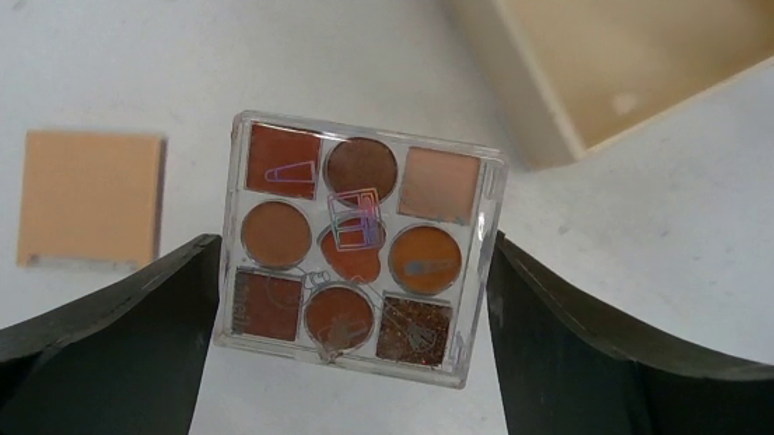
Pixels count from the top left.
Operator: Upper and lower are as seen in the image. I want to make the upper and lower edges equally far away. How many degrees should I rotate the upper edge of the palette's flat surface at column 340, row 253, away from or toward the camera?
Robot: turn it away from the camera by 13°
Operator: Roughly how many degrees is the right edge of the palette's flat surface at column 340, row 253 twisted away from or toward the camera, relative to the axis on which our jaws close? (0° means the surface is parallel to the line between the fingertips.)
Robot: away by 7°
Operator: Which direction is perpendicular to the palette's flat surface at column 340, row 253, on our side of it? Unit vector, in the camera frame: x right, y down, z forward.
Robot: (0.13, 0.16, -0.98)
